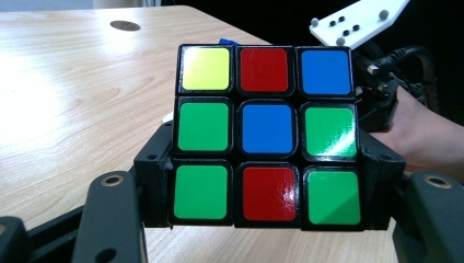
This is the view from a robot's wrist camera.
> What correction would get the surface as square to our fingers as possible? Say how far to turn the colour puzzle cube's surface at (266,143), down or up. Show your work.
Normal (right, down, forward): [-0.04, -0.23, -0.97]
Fingers: [0.00, -0.30, 0.95]
Result: turn it 31° down
